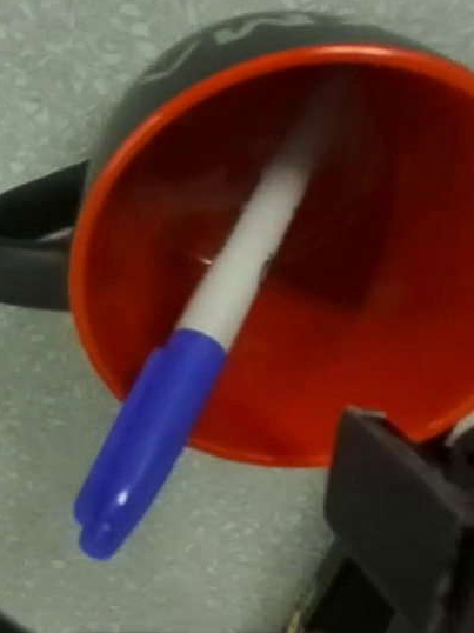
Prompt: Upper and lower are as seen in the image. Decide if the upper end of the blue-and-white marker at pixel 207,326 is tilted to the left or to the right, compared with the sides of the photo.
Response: right

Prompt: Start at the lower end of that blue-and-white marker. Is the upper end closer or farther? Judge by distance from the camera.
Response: farther

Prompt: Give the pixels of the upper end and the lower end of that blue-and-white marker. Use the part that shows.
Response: 337,77 and 87,554

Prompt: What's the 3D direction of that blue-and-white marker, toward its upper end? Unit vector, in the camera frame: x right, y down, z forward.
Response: (0.36, -0.76, 0.54)

